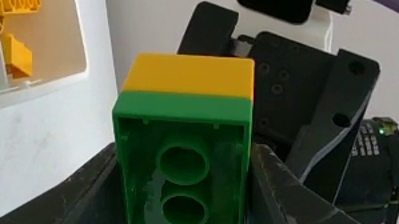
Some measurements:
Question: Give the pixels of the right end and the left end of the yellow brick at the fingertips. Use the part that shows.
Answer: [253, 78] and [124, 71]

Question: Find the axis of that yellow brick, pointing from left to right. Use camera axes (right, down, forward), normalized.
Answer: [1.00, 0.06, -0.05]

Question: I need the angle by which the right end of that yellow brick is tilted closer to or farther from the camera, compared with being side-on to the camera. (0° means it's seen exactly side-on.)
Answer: closer by 4 degrees

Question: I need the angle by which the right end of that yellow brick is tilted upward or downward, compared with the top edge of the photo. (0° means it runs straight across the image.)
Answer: down by 3 degrees

